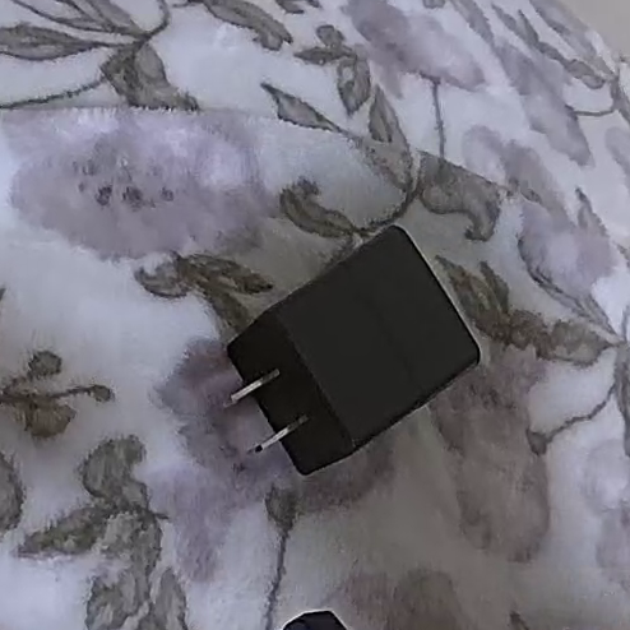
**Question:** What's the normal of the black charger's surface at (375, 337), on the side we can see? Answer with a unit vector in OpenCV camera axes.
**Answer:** (0.46, -0.37, -0.81)

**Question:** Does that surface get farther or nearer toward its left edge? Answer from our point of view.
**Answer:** Nearer.

